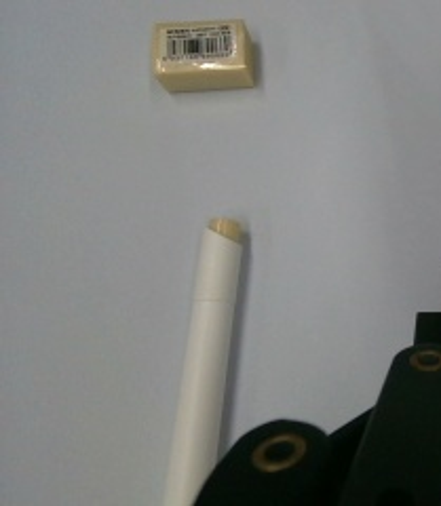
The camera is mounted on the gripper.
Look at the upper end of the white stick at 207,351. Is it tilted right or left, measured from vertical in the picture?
right
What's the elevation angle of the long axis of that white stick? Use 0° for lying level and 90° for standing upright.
2 deg
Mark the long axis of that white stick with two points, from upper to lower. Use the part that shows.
228,218 and 184,505
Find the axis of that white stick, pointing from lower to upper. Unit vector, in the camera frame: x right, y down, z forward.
(0.14, -0.97, 0.21)
